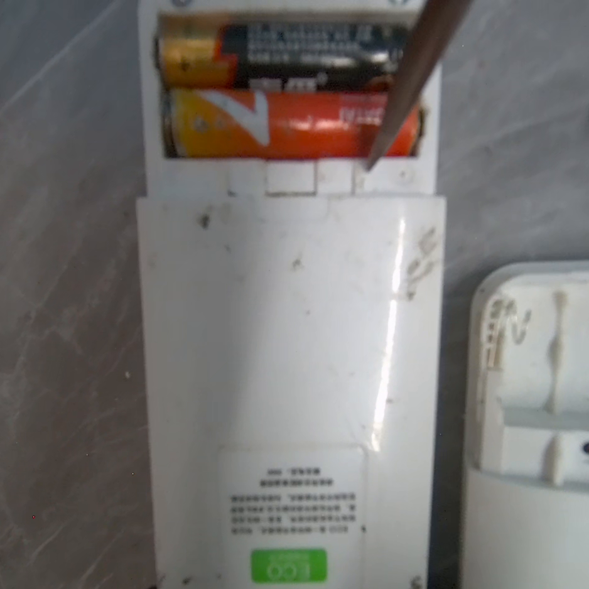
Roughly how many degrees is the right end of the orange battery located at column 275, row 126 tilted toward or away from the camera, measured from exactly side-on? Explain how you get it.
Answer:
Ends: right column 383, row 127; left column 165, row 125
Axis, left to right (right, down, forward): x=1.00, y=0.01, z=0.00
Result: 2° toward
